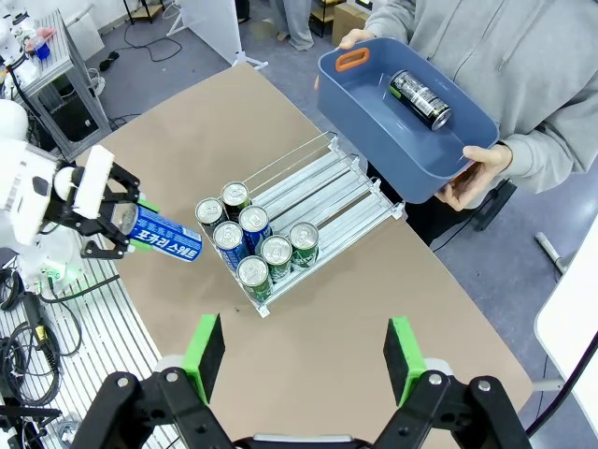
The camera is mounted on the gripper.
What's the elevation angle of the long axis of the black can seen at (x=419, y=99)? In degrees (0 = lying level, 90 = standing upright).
0°.
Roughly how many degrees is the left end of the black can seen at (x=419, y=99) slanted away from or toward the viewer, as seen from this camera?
20° away.
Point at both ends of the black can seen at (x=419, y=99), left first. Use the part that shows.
(x=393, y=76) and (x=445, y=122)
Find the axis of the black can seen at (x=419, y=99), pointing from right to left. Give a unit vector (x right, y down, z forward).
x=-0.60, y=-0.74, z=0.31
